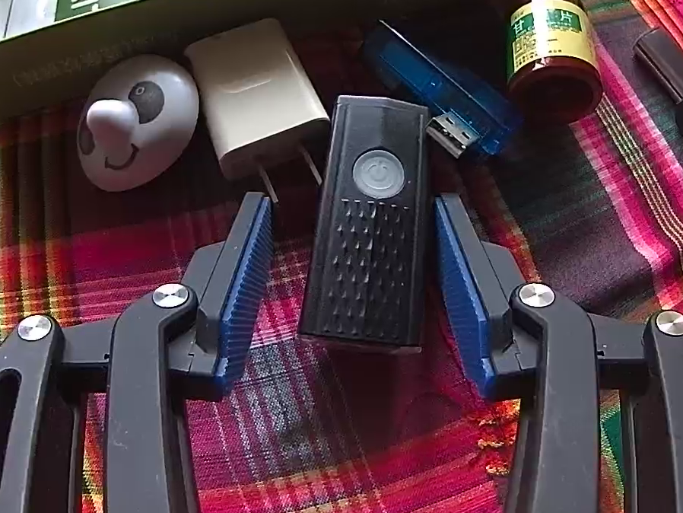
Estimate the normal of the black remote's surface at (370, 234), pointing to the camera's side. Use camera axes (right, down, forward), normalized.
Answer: (-0.01, -0.26, -0.96)
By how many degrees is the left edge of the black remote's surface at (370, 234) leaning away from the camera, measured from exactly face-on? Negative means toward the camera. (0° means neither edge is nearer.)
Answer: -3
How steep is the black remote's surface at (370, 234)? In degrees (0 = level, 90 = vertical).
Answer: 3°
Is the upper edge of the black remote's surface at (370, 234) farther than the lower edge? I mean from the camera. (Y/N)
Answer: Y
